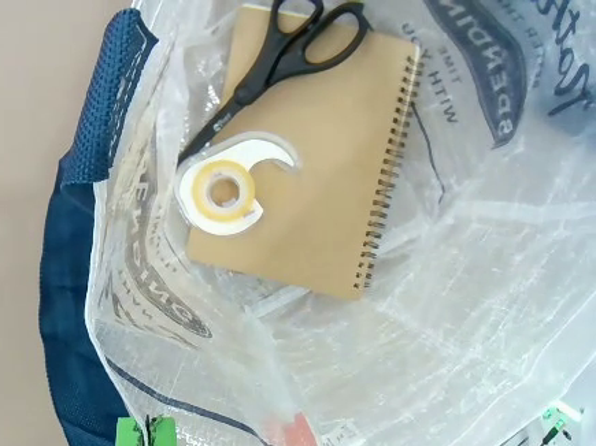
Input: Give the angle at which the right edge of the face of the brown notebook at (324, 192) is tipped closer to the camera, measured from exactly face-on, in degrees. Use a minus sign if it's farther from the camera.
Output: -5
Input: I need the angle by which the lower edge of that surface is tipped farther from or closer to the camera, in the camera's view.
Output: Farther from the camera by 3°.
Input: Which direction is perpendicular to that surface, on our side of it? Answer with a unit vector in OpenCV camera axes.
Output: (0.04, 0.12, -0.99)
